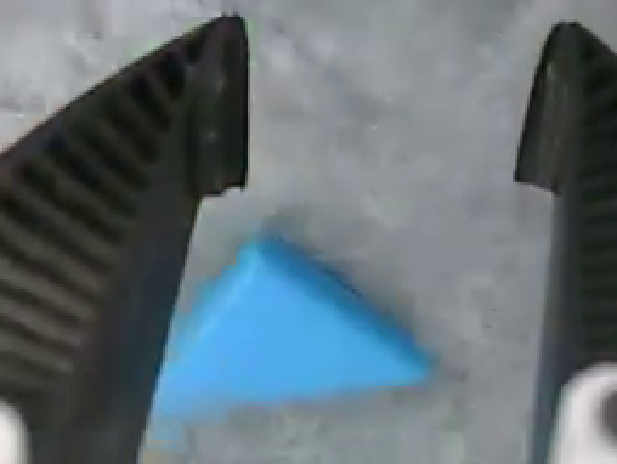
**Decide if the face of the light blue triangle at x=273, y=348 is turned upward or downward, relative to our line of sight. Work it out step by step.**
Normal (right, down, forward): x=0.02, y=0.65, z=-0.76
Result: Down.

